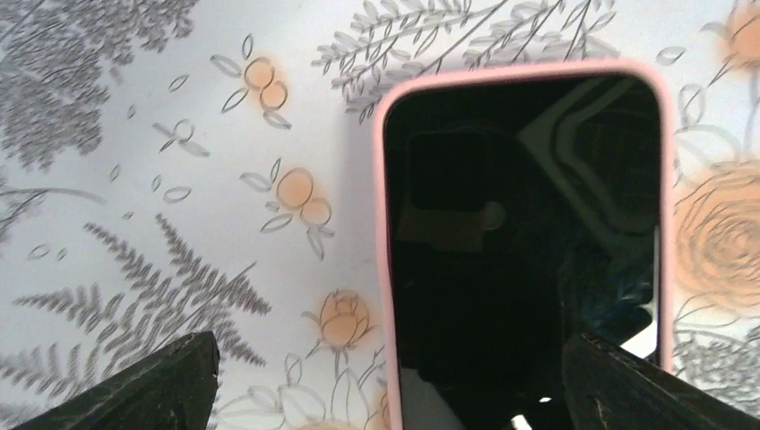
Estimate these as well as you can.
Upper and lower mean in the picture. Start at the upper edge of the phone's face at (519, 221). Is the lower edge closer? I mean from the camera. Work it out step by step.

Normal (right, down, forward): x=-0.10, y=0.15, z=-0.98
Result: nope

